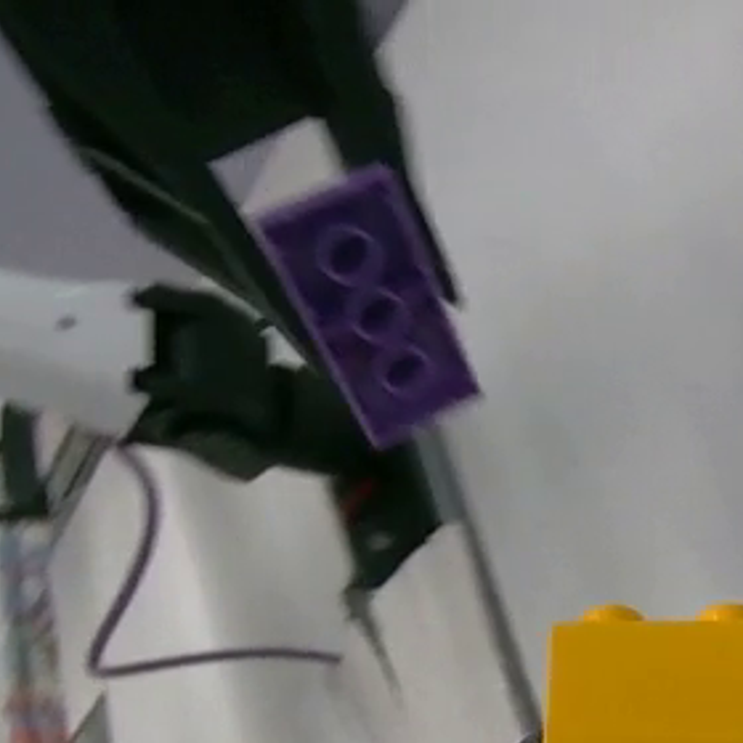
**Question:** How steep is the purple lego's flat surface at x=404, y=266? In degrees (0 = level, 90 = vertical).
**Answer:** 82 deg

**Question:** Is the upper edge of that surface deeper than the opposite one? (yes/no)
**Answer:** no

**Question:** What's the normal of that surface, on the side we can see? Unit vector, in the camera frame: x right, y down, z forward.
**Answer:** [0.19, 0.46, -0.87]

